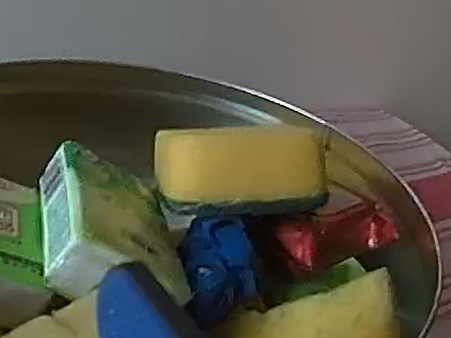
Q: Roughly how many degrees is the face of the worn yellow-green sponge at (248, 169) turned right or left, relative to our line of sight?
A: Right by 11°
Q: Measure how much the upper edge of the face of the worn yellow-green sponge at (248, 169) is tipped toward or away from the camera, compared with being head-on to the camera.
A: Away from the camera by 18°
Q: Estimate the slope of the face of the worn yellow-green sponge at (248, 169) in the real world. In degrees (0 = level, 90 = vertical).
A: 49°
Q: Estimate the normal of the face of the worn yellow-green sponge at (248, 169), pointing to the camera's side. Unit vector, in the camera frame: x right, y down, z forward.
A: [0.14, -0.30, -0.94]
